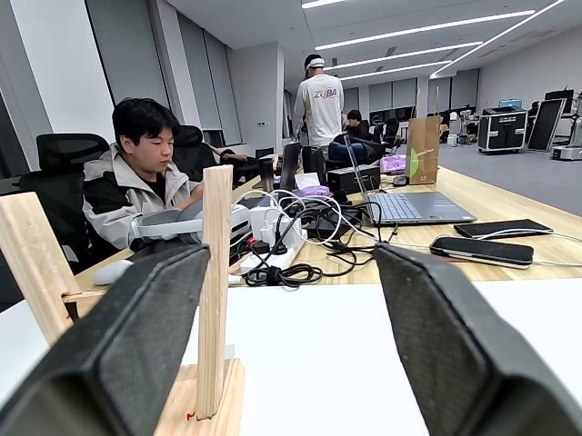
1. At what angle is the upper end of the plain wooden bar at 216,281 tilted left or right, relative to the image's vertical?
right by 3°
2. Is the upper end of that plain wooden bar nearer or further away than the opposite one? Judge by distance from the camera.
nearer
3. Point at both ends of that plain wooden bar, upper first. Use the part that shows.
221,164 and 210,418
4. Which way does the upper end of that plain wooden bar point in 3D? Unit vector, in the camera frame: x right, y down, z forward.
x=0.08, y=-0.99, z=-0.07
